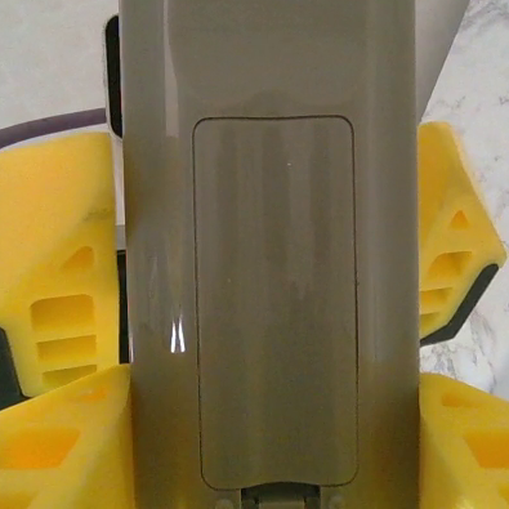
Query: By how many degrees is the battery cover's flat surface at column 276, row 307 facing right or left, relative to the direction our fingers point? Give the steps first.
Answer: Normal (right, down, forward): x=0.03, y=0.10, z=-0.99
Fingers: x=0.04, y=-0.50, z=0.86
Result: right by 4°
